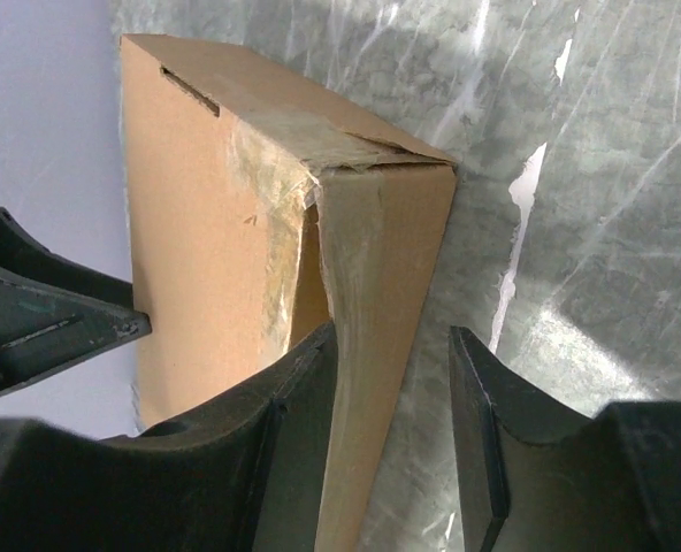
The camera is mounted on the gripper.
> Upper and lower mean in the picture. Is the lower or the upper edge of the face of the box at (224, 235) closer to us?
The upper edge.
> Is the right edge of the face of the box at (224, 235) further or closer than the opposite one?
Closer.
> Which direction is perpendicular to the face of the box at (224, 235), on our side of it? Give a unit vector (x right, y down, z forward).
[-0.82, 0.16, -0.54]
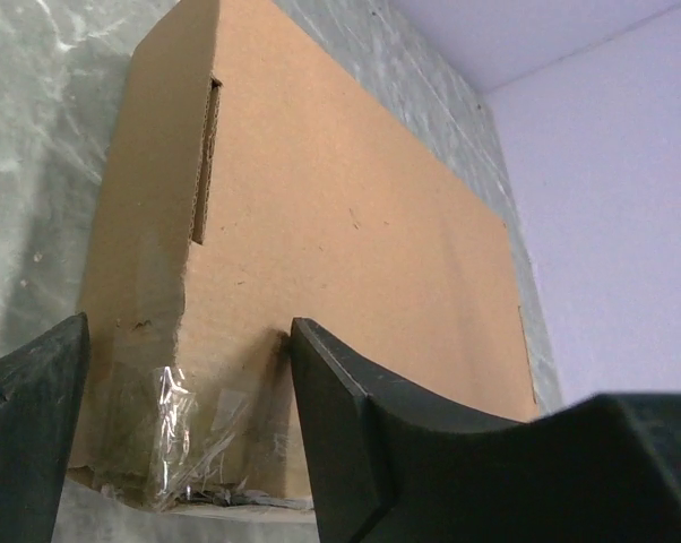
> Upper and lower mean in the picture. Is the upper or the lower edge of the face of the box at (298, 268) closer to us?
The lower edge.
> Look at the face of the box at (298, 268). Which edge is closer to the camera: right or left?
The left edge.
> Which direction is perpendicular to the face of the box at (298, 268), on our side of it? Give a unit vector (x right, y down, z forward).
[0.82, -0.22, -0.53]
